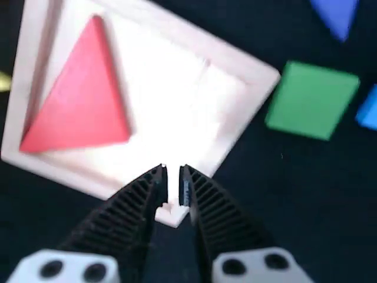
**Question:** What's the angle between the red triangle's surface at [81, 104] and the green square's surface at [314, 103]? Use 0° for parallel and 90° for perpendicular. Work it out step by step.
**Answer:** Normal (right, down, forward): (-0.03, 0.46, -0.89)
Other normal: (-0.05, 0.49, -0.87)
Result: 2 degrees

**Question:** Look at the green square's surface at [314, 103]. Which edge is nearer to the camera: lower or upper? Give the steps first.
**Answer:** Normal (right, down, forward): (-0.05, 0.49, -0.87)
Result: upper

